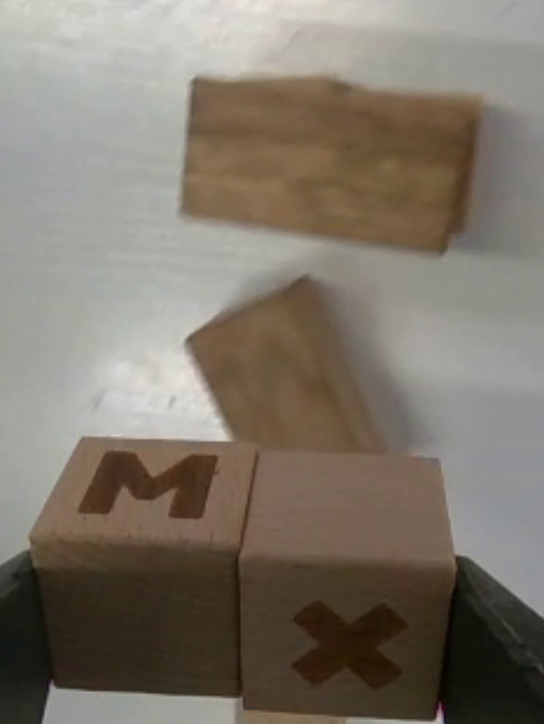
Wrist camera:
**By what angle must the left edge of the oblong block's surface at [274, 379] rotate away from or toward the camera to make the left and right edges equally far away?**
Turn it 12 deg toward the camera

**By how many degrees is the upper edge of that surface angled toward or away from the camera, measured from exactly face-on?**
14 deg toward

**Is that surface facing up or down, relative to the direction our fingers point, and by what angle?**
31 deg up

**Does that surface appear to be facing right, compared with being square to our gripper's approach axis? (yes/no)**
No

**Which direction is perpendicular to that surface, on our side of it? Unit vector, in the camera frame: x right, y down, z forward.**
(-0.20, 0.22, -0.95)

